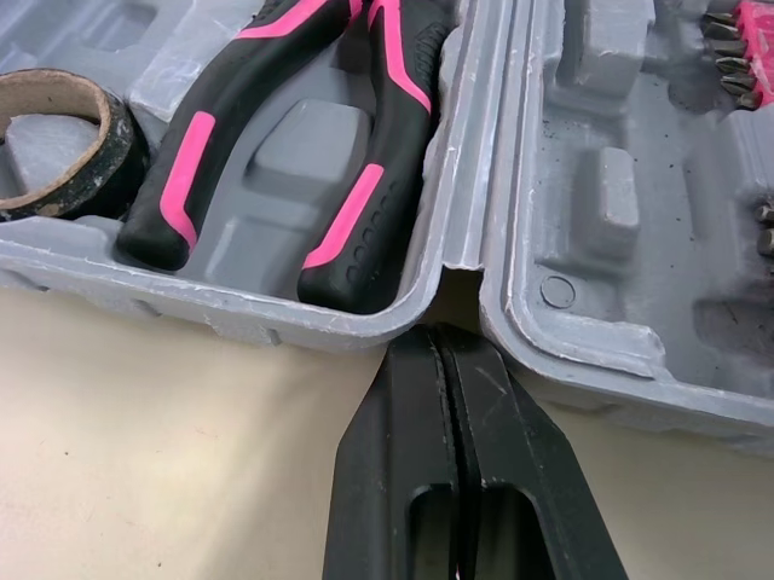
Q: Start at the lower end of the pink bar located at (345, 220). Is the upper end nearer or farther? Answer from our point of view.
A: farther
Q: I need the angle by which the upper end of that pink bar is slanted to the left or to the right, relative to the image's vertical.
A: 31 degrees right
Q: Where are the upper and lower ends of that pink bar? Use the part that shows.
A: (379, 164) and (313, 274)
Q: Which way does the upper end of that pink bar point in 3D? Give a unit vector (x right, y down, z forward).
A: x=0.39, y=-0.79, z=0.47
